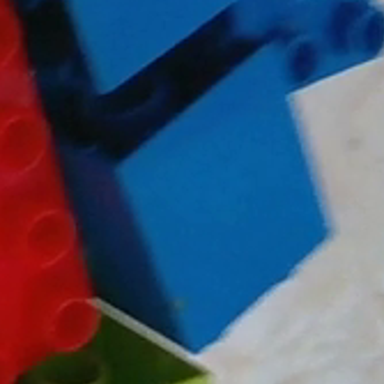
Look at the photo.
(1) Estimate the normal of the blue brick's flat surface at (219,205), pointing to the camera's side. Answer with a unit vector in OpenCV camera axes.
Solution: x=0.70, y=0.31, z=-0.64
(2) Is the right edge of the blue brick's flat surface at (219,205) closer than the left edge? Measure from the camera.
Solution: No.
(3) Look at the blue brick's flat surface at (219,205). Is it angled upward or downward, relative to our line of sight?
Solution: Down.
